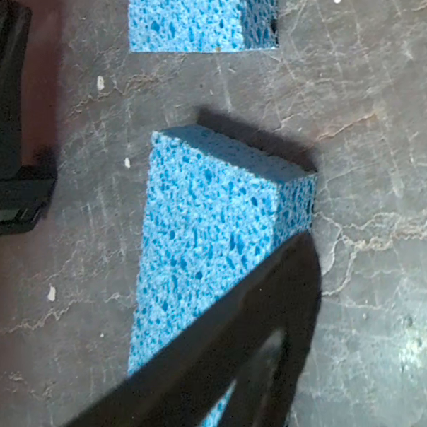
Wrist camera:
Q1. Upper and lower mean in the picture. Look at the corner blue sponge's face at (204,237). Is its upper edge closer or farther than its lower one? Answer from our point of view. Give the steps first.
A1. Normal (right, down, forward): [-0.84, 0.23, -0.49]
Result: Closer

